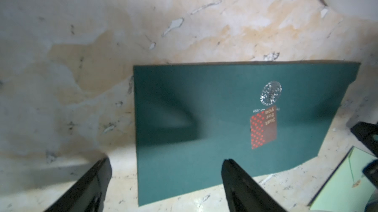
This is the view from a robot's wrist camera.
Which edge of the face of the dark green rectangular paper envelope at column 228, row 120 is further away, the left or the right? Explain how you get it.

Normal (right, down, forward): (0.40, 0.43, -0.81)
Result: right

